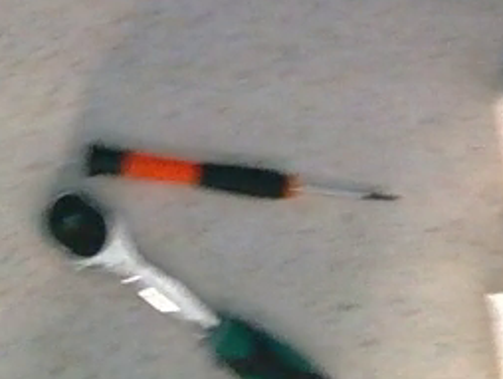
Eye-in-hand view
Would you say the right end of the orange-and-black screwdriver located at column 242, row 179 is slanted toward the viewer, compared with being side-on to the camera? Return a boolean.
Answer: false
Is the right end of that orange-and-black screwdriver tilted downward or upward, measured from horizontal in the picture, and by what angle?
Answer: 7 degrees down
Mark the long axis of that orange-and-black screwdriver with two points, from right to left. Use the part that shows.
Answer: column 397, row 198 and column 85, row 159
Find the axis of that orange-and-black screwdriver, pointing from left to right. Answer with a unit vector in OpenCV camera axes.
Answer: [0.95, 0.12, 0.29]
